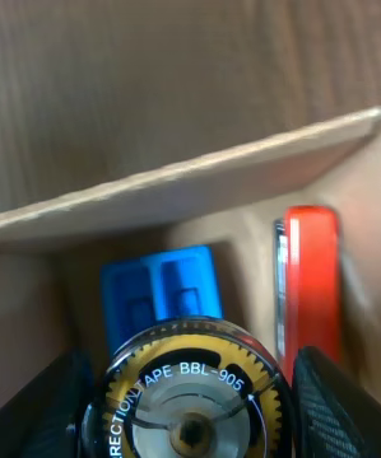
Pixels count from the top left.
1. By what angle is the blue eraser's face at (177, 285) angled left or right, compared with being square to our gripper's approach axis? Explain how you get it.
Normal (right, down, forward): x=-0.12, y=-0.06, z=-0.99
Fingers: x=0.02, y=-0.42, z=0.91
Result: 6° left
